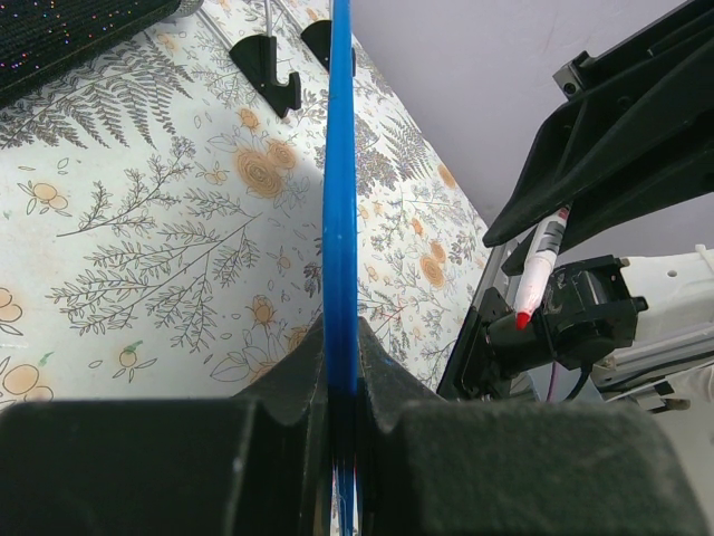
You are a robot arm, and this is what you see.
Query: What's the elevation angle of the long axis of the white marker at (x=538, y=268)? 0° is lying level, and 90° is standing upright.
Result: 11 degrees.
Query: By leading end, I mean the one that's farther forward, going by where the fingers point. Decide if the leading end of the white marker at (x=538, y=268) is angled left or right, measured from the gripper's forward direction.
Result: Right.
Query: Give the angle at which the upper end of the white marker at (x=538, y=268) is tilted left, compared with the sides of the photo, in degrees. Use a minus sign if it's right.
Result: -18
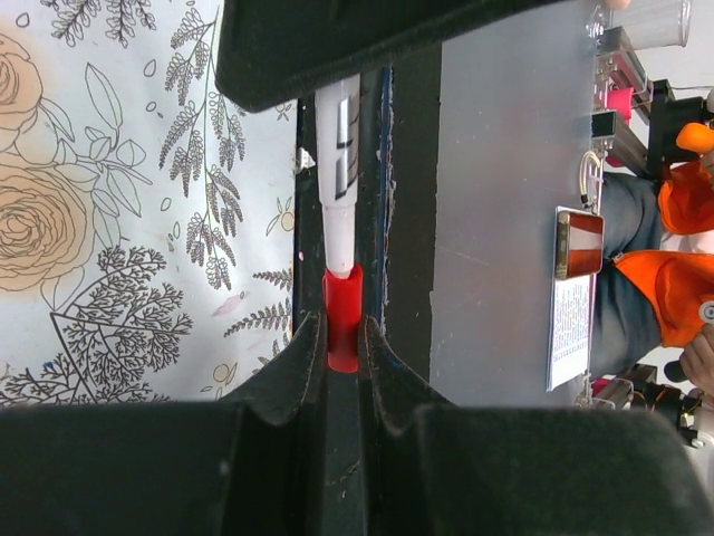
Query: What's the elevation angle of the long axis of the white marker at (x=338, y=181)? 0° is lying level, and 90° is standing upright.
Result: 22 degrees.
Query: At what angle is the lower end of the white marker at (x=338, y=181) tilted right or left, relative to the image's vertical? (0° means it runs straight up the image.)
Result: Right by 2 degrees.
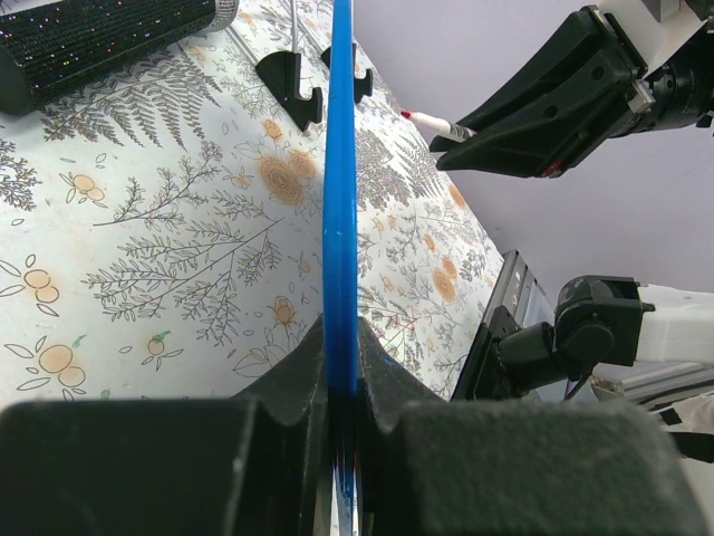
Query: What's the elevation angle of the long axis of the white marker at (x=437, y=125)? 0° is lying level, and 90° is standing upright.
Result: 10 degrees.
